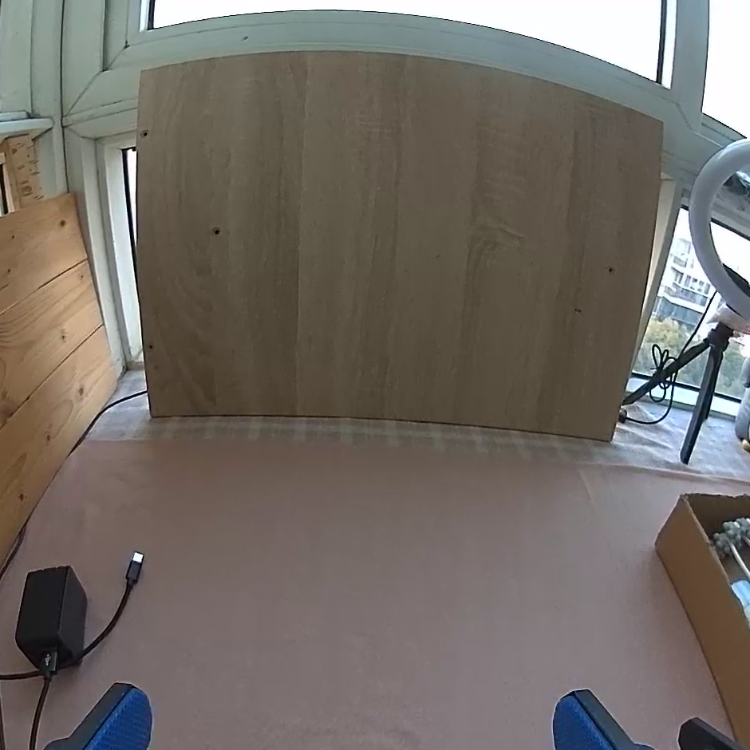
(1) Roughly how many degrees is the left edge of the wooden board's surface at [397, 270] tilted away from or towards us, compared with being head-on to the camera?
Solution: Towards us by 5°.
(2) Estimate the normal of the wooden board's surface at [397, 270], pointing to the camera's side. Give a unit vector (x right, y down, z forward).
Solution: (0.04, 0.29, -0.96)
